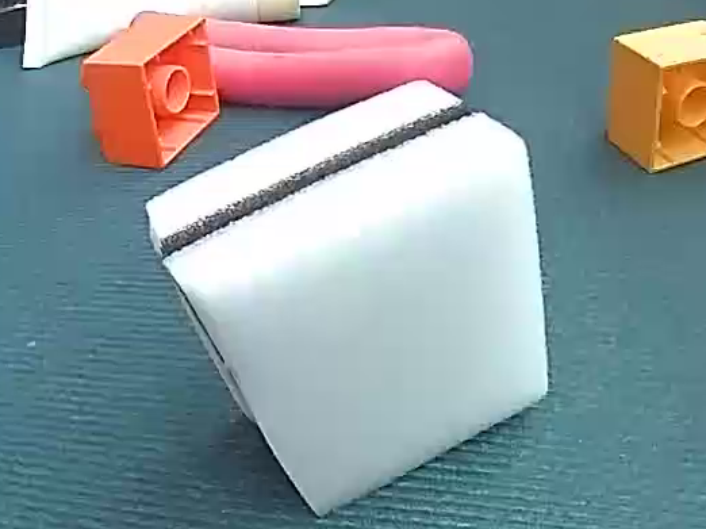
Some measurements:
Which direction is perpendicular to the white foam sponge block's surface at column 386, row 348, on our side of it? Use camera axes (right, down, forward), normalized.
(0.43, 0.49, -0.76)
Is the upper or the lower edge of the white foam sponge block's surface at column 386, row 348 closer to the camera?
the upper edge
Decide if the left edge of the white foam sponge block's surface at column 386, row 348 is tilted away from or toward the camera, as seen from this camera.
toward the camera
